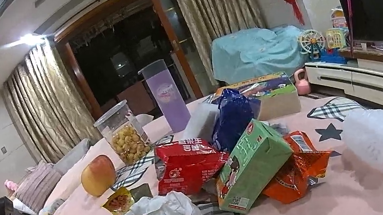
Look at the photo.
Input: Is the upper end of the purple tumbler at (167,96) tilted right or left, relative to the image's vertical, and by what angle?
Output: 24 degrees left
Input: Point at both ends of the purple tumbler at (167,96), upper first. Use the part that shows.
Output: (153,62) and (183,130)
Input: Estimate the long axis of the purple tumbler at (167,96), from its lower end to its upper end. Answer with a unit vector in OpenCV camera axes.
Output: (-0.40, -0.91, -0.15)
